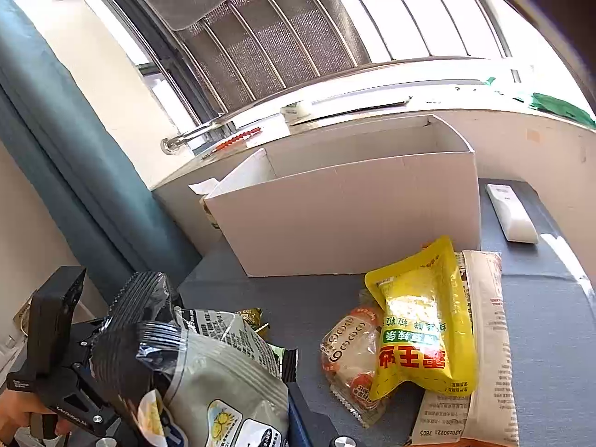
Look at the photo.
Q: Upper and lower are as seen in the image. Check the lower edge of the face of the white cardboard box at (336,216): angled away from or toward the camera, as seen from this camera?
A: Away
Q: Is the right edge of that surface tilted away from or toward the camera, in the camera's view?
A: Toward
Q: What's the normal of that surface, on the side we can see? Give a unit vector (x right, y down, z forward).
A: [-0.29, 0.51, -0.81]
